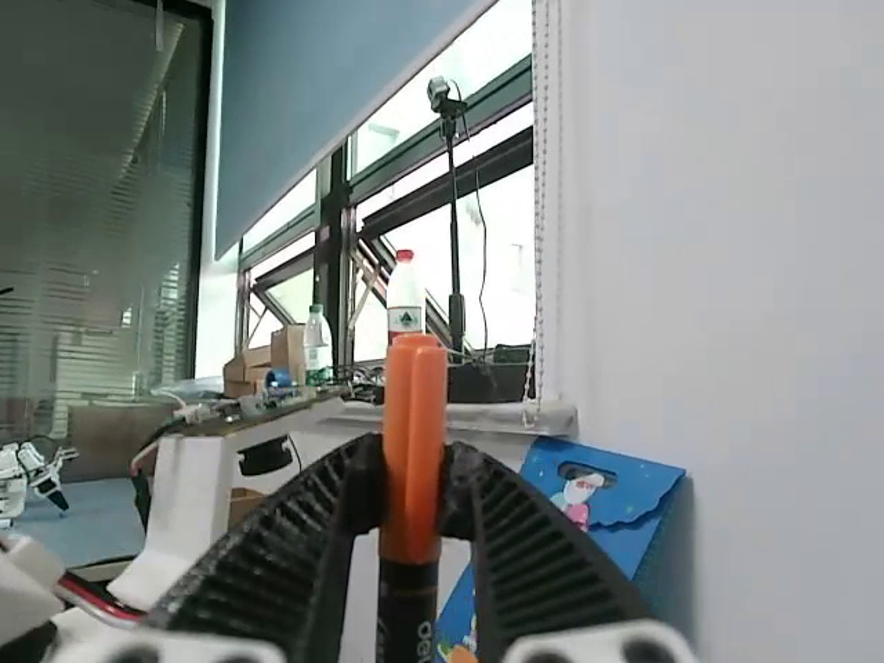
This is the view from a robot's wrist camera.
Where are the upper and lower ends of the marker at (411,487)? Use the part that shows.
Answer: (417,334) and (405,662)
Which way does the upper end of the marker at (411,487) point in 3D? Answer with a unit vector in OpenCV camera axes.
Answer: [0.03, -1.00, 0.04]
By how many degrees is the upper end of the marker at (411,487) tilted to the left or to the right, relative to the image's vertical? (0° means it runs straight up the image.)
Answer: 2° right
